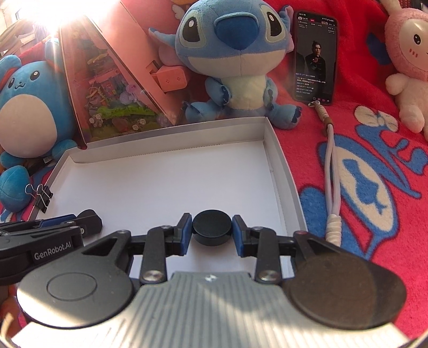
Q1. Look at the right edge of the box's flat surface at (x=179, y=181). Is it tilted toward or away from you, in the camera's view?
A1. toward me

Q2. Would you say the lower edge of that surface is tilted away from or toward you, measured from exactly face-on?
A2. toward me

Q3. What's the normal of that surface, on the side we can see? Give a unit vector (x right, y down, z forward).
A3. (-0.14, -0.64, -0.76)

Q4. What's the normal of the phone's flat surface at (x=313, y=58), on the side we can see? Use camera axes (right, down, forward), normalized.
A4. (-0.21, 0.54, -0.82)

